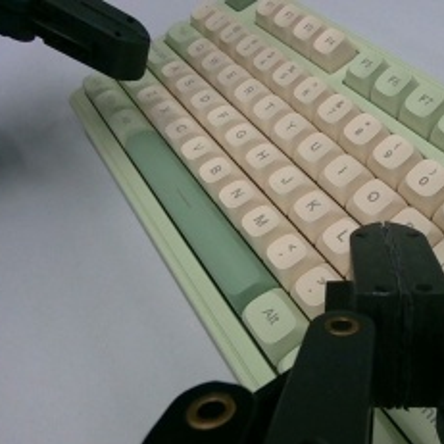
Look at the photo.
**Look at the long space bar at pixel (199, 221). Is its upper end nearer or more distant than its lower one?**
More distant.

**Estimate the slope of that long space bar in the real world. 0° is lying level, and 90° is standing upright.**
1 degree.

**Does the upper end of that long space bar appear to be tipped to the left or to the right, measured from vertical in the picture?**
Left.

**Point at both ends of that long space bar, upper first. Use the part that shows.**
(135, 134) and (257, 300)

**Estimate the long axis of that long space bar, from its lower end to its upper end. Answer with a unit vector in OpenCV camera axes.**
(-0.45, -0.60, 0.67)

